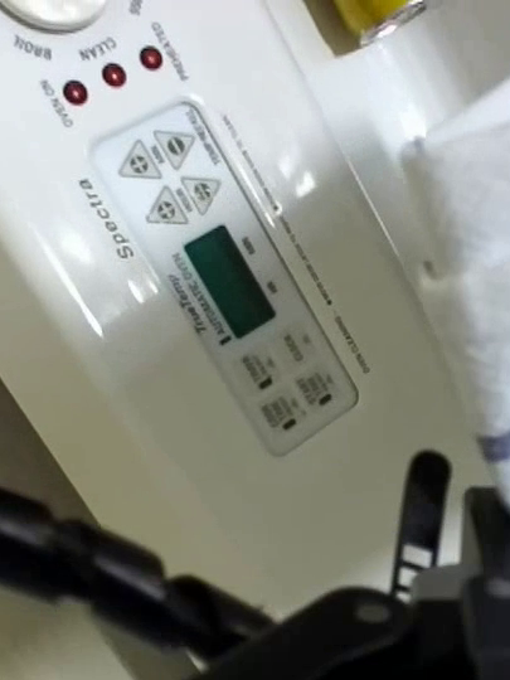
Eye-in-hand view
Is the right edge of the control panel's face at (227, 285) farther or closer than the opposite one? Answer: farther
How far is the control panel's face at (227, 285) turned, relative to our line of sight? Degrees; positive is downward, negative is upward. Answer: -11
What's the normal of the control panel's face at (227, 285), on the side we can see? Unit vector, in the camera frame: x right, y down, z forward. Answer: x=0.42, y=-0.13, z=-0.90
